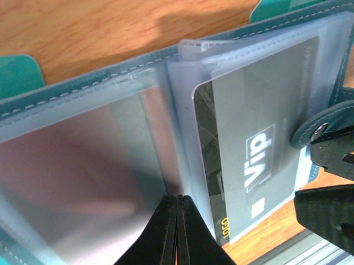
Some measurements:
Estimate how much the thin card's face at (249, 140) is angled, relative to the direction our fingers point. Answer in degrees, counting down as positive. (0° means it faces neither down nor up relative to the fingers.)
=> 1
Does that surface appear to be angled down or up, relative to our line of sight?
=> Down.
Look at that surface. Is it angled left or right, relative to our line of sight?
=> Right.
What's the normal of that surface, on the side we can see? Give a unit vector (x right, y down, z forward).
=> (0.49, 0.41, -0.77)
